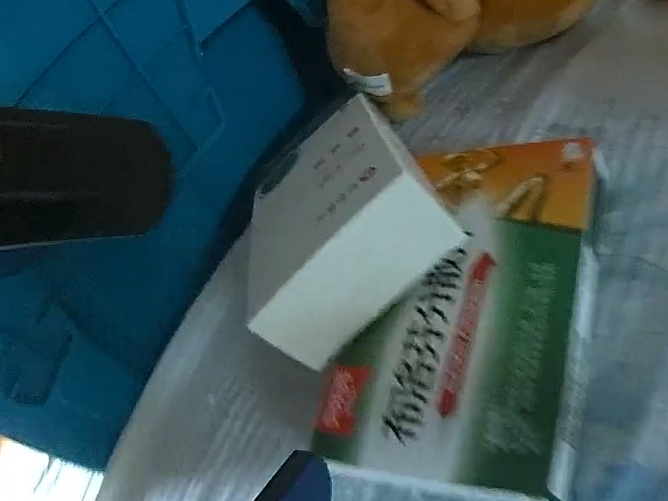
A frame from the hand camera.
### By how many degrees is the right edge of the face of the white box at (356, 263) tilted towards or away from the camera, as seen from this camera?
away by 4 degrees

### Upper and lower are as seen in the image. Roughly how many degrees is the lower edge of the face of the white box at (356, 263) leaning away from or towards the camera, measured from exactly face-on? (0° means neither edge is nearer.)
away by 29 degrees

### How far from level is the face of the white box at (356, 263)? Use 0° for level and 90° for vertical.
76 degrees

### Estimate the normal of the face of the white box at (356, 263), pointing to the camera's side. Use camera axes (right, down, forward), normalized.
[0.02, 0.46, -0.89]

